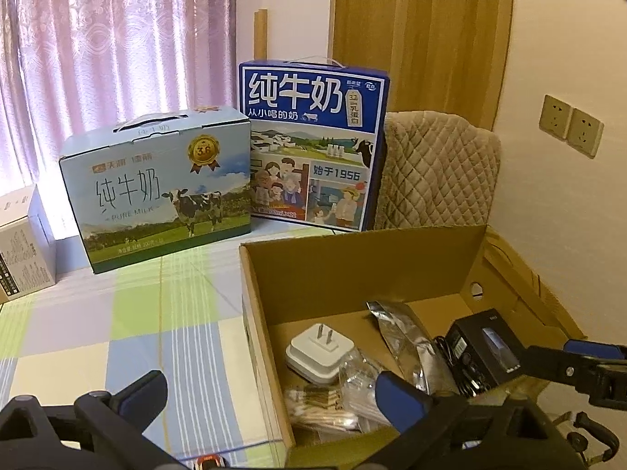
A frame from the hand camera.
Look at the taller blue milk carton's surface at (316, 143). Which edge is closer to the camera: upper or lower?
The upper edge.
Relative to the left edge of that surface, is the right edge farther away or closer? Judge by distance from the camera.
Closer.
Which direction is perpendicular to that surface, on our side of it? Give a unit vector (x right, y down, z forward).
[-0.16, 0.52, -0.84]
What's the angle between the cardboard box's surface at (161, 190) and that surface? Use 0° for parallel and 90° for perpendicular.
40°.
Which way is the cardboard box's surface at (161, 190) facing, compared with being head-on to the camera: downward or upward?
Downward.
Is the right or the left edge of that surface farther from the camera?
The right edge.
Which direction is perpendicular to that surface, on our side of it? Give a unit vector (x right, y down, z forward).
[0.50, 0.52, -0.69]
